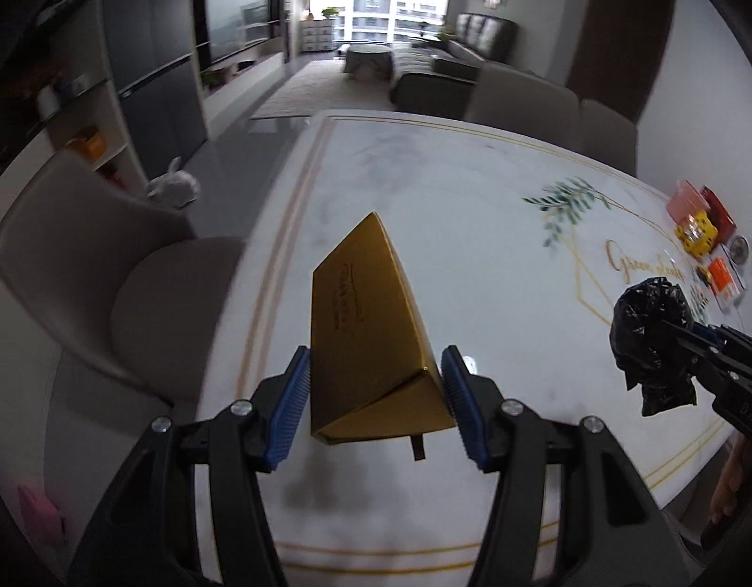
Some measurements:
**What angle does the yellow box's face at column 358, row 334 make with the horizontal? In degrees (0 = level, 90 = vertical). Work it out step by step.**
Normal (right, down, forward): x=-0.62, y=-0.52, z=-0.59
Up: x=0.06, y=-0.54, z=-0.84
Result: 43°

